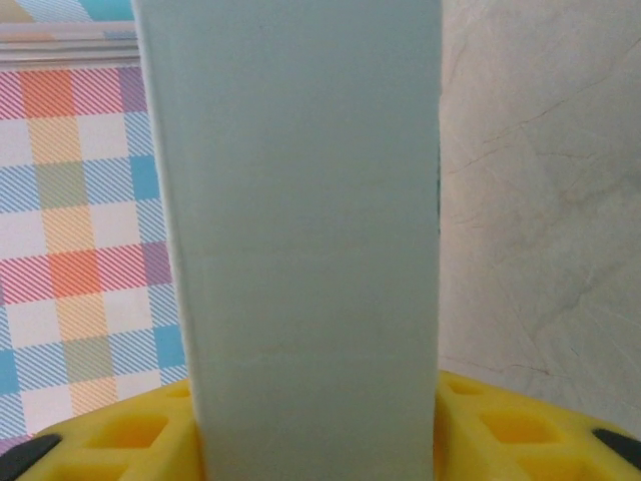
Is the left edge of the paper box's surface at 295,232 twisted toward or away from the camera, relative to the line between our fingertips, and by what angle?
toward by 1 deg
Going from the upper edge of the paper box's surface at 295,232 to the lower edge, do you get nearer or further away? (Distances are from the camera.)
further away
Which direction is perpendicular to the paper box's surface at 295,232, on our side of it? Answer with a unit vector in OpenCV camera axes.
[0.02, 0.22, -0.98]
